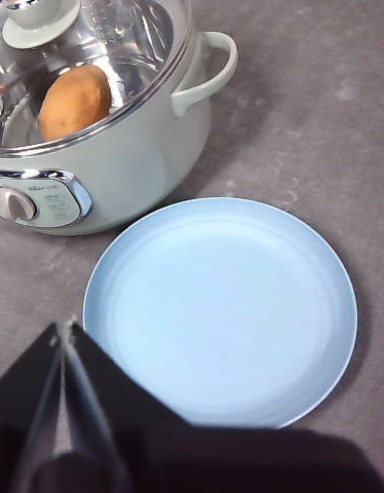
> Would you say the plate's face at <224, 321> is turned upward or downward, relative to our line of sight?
Up
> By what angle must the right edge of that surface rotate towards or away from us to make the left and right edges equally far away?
Turn it away from us by 3 degrees
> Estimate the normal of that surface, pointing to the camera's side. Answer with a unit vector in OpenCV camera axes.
(-0.11, -0.49, -0.86)
